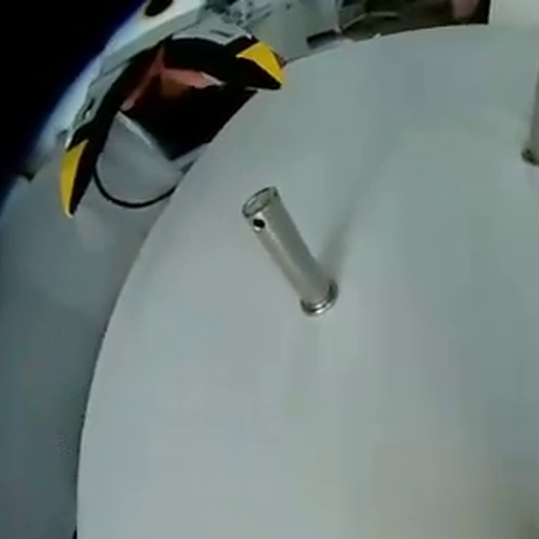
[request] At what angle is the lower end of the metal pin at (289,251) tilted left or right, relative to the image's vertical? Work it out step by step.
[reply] Ends: lower (329,307); upper (253,196)
Result: 34 deg right
